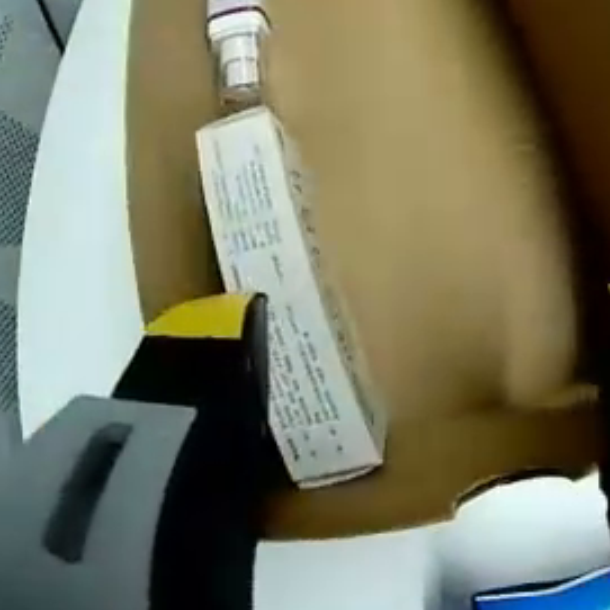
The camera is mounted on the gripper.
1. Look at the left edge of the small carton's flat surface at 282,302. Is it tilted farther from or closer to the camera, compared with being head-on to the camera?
farther
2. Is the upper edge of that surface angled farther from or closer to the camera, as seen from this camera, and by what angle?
farther by 2°
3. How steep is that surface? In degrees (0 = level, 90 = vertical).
8°
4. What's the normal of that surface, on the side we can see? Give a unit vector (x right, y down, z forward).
(-0.12, -0.03, -0.99)
